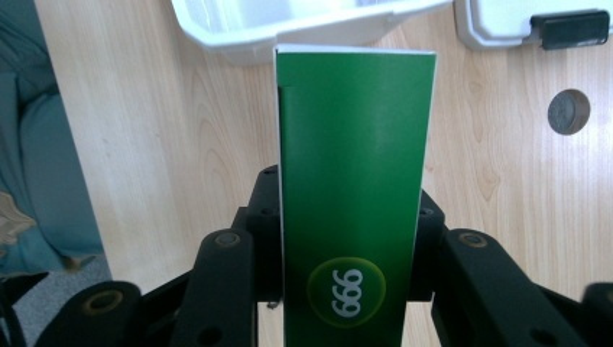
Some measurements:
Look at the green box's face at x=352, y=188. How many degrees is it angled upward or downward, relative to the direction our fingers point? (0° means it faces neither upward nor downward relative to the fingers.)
down by 1°
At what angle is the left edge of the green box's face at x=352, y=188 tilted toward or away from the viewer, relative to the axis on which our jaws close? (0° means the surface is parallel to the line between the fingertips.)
away by 1°
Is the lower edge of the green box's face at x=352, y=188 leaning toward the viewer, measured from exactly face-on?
no
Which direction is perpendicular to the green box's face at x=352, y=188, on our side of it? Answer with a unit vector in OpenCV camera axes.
[-0.01, 0.31, -0.95]
